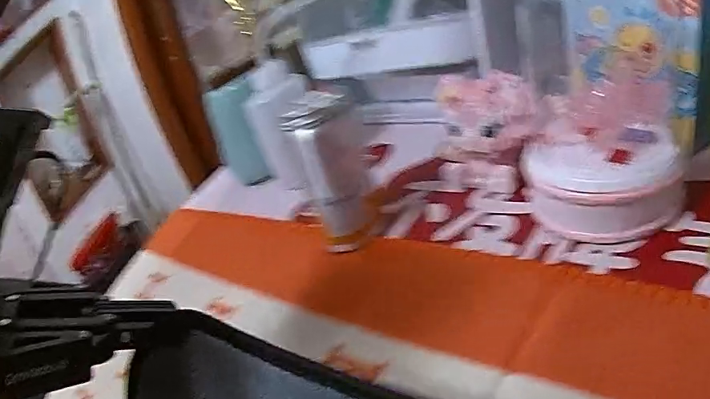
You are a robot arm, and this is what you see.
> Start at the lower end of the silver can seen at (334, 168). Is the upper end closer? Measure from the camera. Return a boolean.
true
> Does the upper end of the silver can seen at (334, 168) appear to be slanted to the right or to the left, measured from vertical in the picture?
left
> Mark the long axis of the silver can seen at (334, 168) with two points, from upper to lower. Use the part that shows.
(312, 90) and (362, 246)
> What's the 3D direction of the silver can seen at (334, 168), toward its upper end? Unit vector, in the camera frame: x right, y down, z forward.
(-0.34, -0.87, -0.35)
